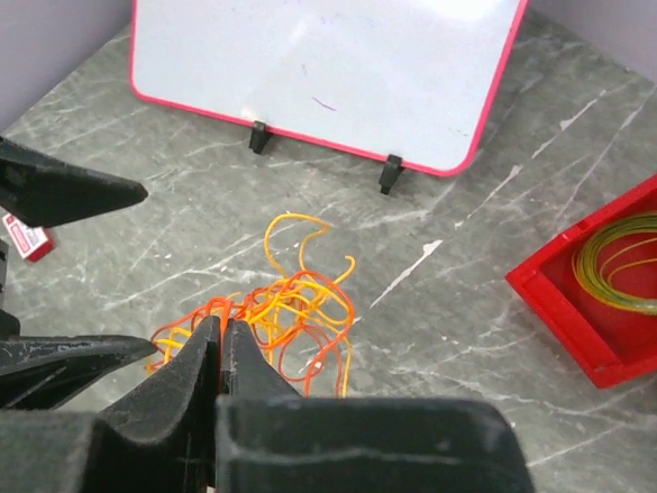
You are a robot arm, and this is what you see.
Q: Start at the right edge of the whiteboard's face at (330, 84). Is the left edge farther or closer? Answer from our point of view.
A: farther
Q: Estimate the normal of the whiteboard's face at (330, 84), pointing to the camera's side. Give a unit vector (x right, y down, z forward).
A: [-0.35, 0.25, -0.90]
